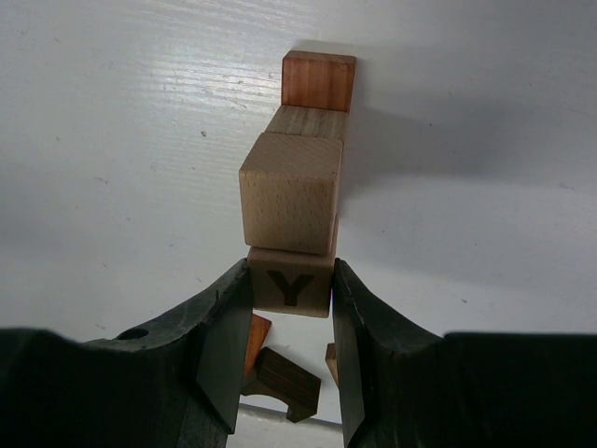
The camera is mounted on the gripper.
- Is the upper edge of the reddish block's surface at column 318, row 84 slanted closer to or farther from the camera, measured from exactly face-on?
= closer
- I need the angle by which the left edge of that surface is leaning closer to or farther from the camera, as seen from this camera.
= 5 degrees farther
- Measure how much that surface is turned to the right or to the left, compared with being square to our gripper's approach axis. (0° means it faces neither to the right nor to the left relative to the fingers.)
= 6 degrees left
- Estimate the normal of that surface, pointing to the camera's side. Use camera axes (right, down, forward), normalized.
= [-0.13, 0.53, -0.84]
